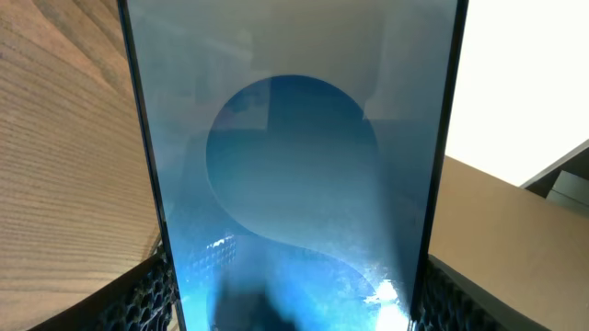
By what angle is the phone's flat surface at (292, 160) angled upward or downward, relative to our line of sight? Down by 18 deg
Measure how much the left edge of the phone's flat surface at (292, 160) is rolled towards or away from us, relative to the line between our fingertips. Away by 3 deg
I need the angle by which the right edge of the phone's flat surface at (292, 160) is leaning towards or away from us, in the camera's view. Towards by 4 deg
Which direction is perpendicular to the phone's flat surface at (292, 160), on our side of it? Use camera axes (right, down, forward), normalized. x=-0.05, y=0.33, z=-0.94
